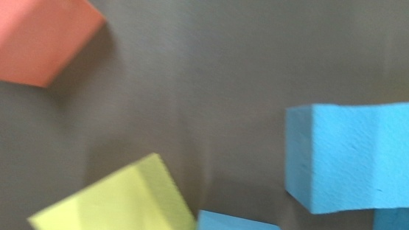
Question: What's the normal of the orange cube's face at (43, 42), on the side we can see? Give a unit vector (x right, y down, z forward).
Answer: [0.71, 0.70, -0.02]

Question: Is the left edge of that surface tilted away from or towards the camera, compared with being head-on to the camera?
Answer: Towards.

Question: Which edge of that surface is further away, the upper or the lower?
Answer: Lower.

